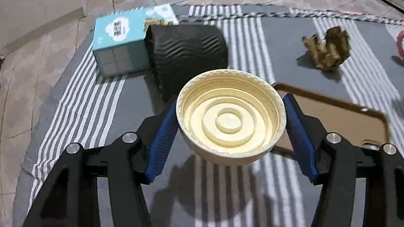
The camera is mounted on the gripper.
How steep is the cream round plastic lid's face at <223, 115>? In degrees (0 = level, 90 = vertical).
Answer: 6°.
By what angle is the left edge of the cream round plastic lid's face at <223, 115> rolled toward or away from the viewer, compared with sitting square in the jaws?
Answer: Toward the viewer by 6°.
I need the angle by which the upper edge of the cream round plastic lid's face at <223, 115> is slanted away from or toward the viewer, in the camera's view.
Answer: Away from the viewer by 26°.
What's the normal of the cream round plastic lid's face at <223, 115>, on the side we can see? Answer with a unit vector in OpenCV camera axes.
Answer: (0.01, -0.44, -0.90)
